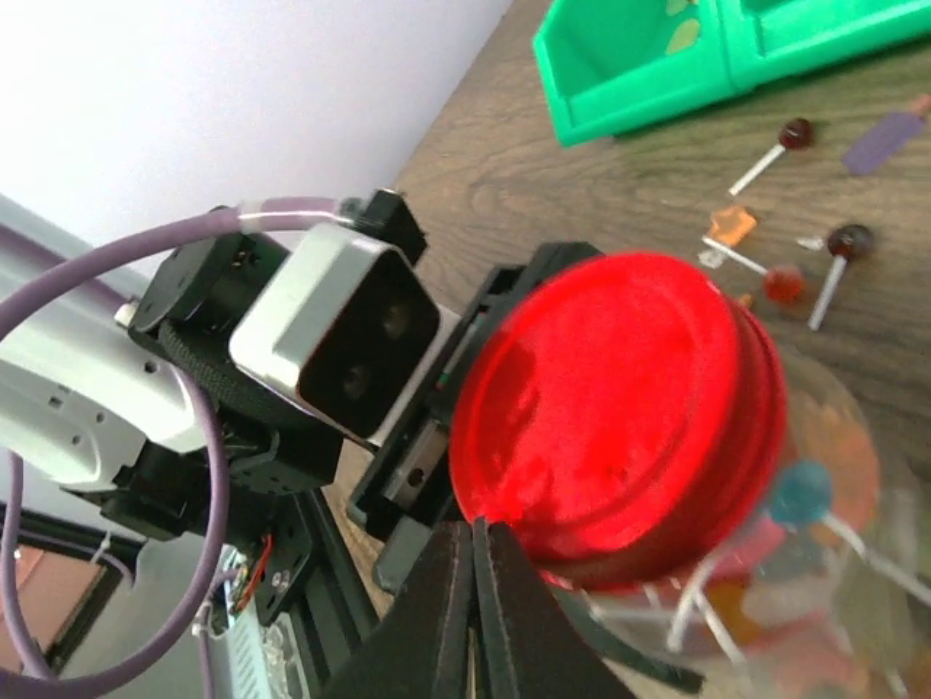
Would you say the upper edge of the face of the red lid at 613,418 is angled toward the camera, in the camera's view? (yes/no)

No.

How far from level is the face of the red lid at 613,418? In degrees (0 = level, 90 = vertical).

3°.

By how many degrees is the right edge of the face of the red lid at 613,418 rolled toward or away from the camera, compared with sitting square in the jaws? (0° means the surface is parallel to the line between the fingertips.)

Toward the camera by 43°.

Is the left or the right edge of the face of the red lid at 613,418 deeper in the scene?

The left edge.

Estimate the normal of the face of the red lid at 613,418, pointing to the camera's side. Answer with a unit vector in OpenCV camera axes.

(-0.69, -0.45, -0.56)

